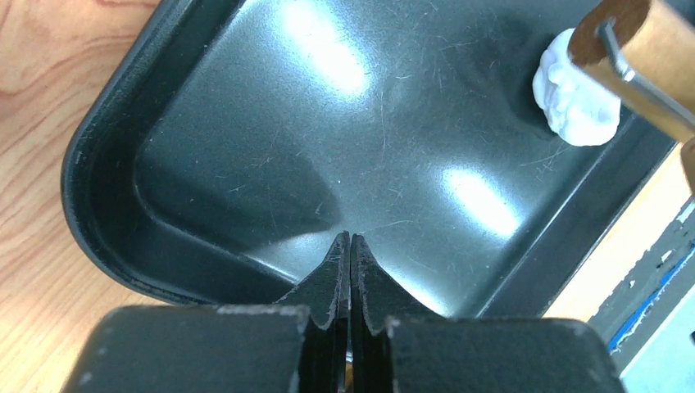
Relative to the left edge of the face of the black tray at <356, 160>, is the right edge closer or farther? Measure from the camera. farther
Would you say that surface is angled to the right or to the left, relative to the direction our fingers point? to the right
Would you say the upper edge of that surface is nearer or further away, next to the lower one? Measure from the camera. nearer
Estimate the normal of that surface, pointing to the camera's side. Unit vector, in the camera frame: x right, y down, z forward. x=0.39, y=0.33, z=-0.86
